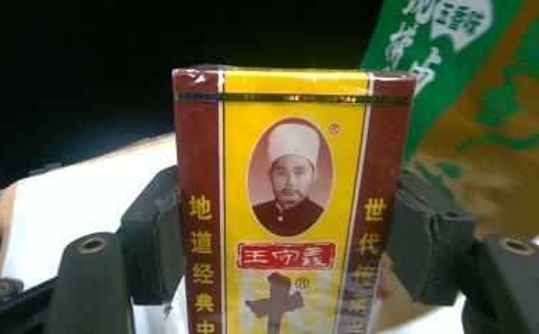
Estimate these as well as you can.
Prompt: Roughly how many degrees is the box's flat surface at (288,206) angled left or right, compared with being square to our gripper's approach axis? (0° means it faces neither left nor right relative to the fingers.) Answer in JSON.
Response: {"direction": "none", "degrees": 0}

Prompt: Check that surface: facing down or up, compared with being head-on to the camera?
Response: down

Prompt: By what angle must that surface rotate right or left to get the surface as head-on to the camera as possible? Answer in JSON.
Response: {"turn": "left", "degrees": 7}

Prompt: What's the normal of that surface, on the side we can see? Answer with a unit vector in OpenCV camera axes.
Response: x=0.06, y=0.28, z=-0.96

